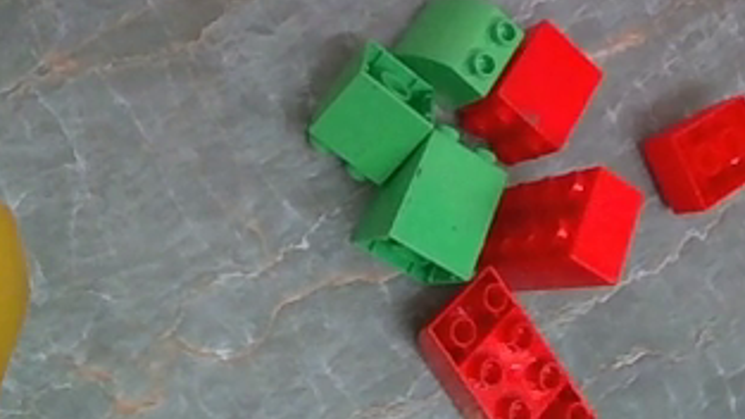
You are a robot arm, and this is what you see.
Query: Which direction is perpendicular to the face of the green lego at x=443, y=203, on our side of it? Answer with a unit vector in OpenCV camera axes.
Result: (0.39, -0.09, -0.92)
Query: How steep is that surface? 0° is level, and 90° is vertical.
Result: 1 degree
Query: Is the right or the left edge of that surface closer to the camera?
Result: left
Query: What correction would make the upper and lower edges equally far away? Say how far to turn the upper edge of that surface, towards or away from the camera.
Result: turn it towards the camera by 6 degrees
